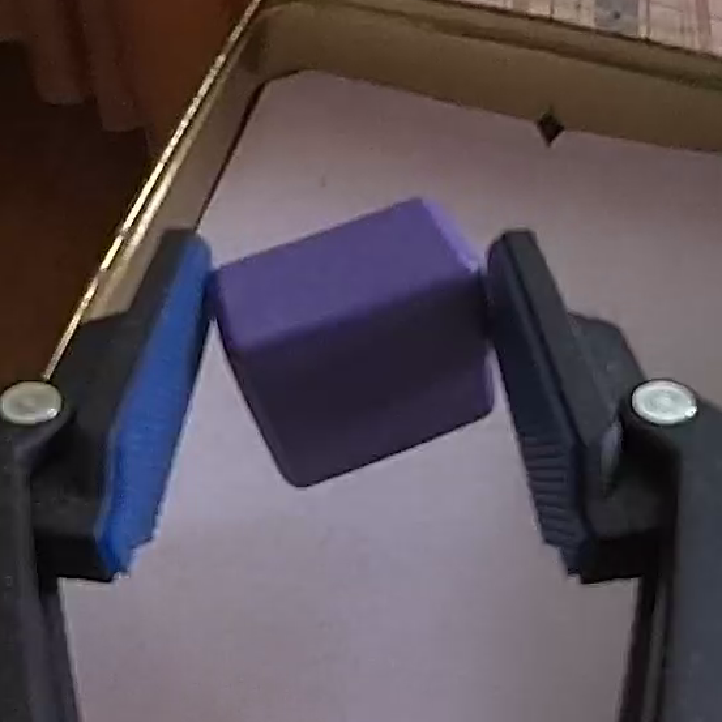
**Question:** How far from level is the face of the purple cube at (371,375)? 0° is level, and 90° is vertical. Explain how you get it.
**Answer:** Normal (right, down, forward): x=0.27, y=0.69, z=-0.67
Up: x=0.06, y=-0.41, z=-0.91
Result: 70 deg

